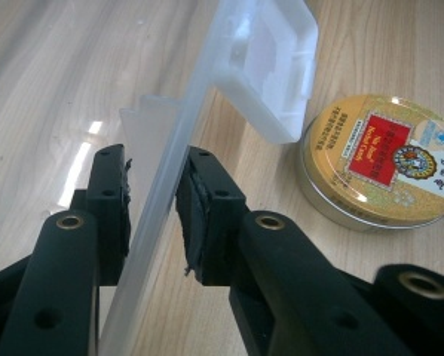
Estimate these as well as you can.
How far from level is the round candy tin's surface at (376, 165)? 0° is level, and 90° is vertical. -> 0 degrees.
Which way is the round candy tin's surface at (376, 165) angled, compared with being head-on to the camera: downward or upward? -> Upward.
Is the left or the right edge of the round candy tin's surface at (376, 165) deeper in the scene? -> The right edge.
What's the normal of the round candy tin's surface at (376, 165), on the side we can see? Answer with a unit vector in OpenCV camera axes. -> (0.14, -0.41, -0.90)
